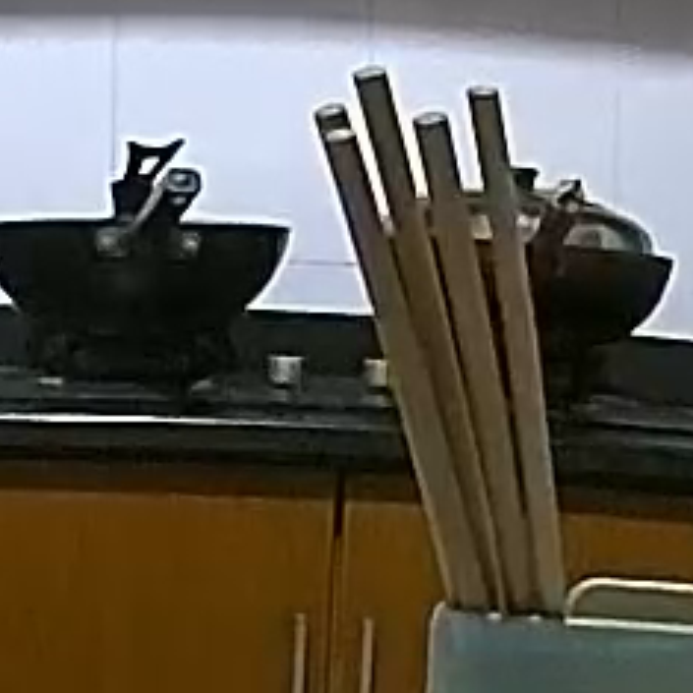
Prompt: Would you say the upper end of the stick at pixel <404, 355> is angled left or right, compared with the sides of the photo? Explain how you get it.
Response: Ends: upper <329, 104>; lower <472, 610>
Result: Left.

